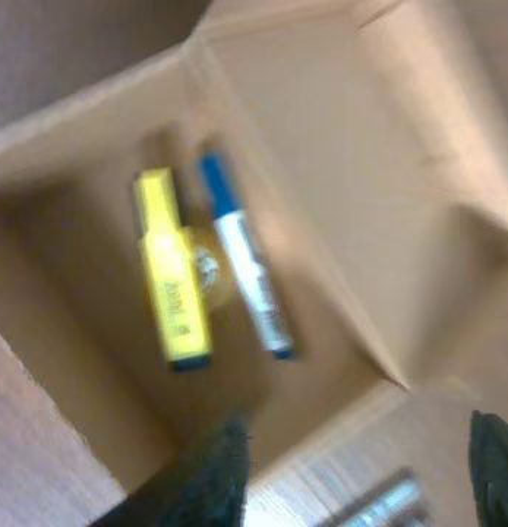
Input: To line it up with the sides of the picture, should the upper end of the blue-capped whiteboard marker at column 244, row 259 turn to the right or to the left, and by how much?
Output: Turn it right by 21 degrees
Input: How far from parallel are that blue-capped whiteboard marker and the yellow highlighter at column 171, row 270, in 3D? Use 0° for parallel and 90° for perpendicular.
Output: 11 degrees
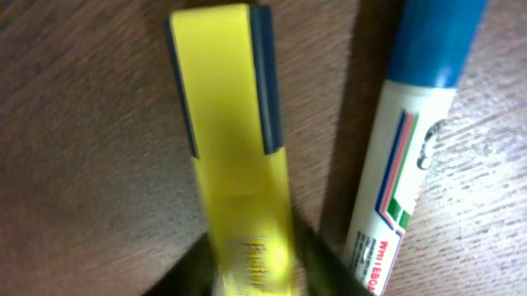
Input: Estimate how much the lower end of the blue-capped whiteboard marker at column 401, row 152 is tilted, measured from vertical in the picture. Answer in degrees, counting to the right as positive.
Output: -17
